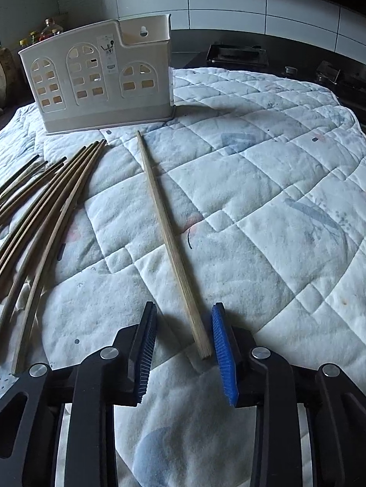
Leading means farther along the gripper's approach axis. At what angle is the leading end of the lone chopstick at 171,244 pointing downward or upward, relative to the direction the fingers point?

39° up

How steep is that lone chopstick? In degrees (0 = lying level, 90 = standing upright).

0°

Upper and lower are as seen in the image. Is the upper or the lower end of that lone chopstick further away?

upper

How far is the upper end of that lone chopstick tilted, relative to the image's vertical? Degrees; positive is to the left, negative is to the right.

17

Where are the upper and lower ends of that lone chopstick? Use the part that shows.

137,130 and 207,358

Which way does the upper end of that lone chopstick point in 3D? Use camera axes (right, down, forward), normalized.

[-0.26, -0.77, 0.58]

